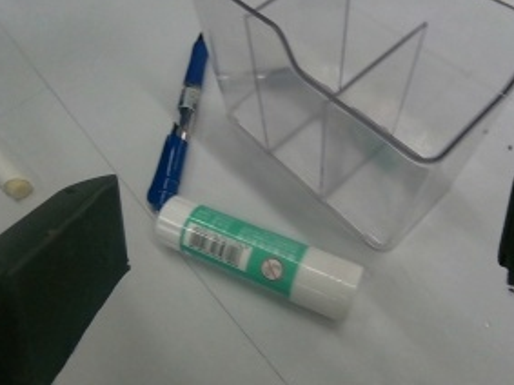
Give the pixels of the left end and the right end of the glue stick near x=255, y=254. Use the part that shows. x=159, y=214 and x=354, y=295
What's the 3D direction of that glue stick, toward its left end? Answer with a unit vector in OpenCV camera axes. x=-0.90, y=-0.34, z=0.27
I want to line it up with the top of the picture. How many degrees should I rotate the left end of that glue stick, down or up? Turn it 23° down
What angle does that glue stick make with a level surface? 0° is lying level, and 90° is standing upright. 1°
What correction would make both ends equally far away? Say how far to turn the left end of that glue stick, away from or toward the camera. Turn it 13° toward the camera
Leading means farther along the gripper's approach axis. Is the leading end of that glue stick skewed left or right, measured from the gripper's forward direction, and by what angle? 70° left
